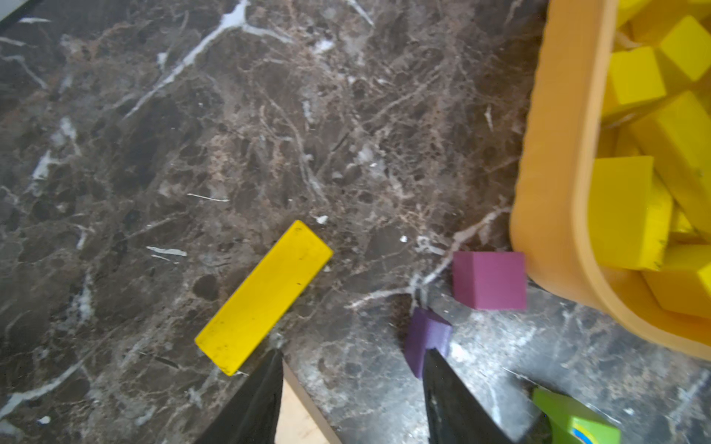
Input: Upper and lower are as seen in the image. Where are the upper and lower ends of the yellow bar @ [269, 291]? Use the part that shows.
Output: [316, 235] and [210, 360]
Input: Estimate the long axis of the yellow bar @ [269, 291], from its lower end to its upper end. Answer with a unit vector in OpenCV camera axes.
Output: [0.66, -0.74, 0.08]
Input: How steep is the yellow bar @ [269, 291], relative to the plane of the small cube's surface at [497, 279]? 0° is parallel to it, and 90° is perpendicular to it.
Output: 1°
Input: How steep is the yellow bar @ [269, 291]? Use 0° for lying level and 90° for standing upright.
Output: 0°
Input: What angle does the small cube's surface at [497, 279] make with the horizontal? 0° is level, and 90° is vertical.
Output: 2°
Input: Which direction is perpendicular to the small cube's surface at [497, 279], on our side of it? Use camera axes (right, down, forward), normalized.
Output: [0.00, -0.09, -1.00]
